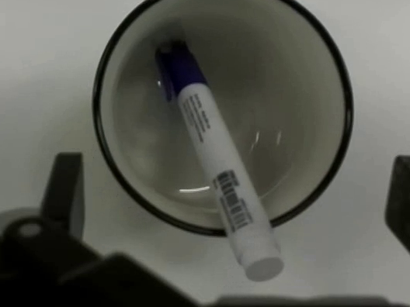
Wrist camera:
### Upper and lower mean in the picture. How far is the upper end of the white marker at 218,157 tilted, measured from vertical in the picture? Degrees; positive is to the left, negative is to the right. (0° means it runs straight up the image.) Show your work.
Ends: upper 170,42; lower 268,279
Result: 23

